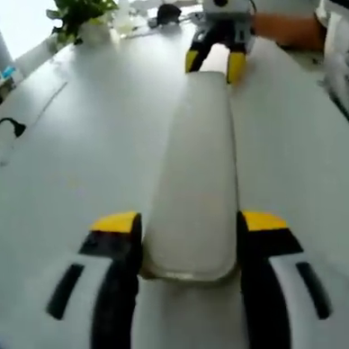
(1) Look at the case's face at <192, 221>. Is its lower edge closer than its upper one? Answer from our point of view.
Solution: Yep.
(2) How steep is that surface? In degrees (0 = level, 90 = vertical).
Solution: 6 deg.
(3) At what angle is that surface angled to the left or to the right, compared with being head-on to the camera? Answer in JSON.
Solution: {"direction": "left", "degrees": 3}
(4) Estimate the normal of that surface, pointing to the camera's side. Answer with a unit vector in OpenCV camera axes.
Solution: [-0.12, -0.59, -0.80]
